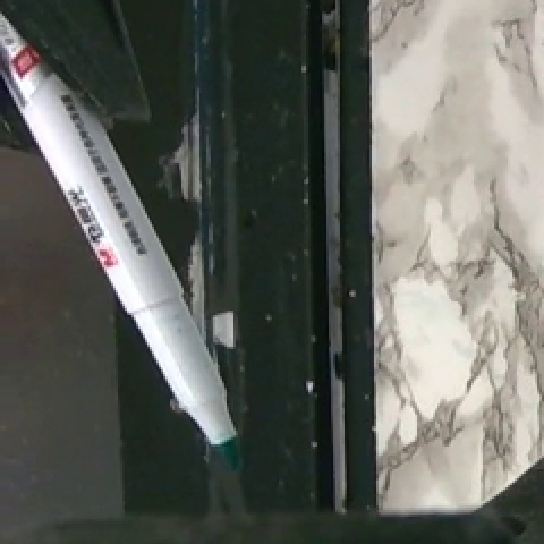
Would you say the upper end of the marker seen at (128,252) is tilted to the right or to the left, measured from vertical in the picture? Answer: left
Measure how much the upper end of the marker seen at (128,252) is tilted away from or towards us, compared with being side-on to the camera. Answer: towards by 1°
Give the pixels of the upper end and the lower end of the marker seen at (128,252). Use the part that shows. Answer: (4,14) and (238,463)
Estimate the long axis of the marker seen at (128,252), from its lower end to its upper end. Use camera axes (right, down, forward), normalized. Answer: [-0.40, -0.91, -0.08]
